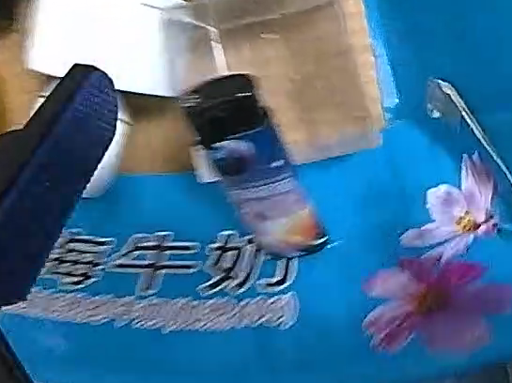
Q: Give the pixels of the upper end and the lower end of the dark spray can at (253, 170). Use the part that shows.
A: (211, 78) and (299, 259)
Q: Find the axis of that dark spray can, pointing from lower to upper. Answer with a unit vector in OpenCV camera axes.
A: [-0.31, -0.66, -0.69]
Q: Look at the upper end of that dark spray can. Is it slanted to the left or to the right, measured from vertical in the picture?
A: To the left.
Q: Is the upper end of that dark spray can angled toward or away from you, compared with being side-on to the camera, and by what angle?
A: 43 deg toward me.
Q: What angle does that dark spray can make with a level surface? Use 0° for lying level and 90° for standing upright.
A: 32 deg.
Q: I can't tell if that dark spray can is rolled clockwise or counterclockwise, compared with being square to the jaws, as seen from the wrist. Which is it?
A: Counterclockwise.
